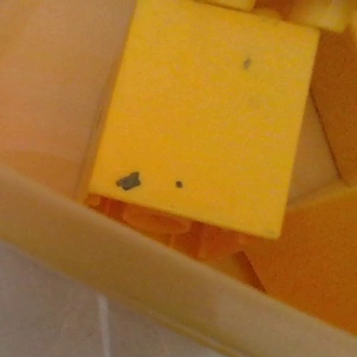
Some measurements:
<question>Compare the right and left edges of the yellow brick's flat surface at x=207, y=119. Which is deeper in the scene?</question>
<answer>Right</answer>
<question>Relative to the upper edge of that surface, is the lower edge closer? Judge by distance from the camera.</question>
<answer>Yes</answer>
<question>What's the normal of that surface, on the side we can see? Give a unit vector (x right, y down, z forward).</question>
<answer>(0.33, -0.29, -0.90)</answer>
